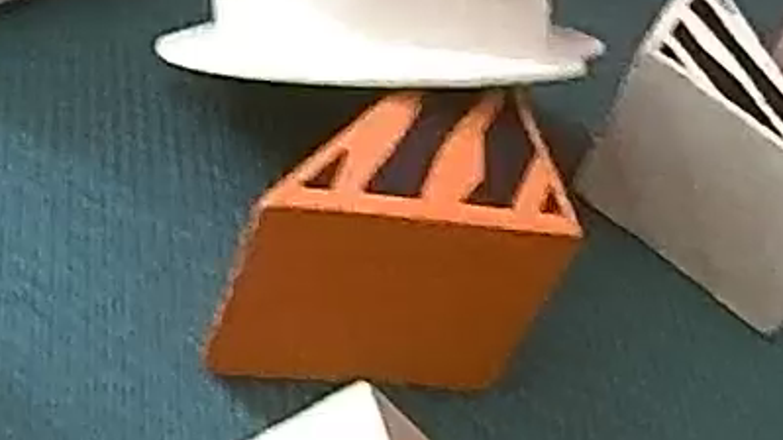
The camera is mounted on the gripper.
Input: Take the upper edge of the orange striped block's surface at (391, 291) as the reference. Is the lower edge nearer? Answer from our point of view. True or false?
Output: False
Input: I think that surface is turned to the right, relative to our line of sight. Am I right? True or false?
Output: True
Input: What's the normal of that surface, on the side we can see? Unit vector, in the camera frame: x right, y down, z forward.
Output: x=0.22, y=0.70, z=-0.68
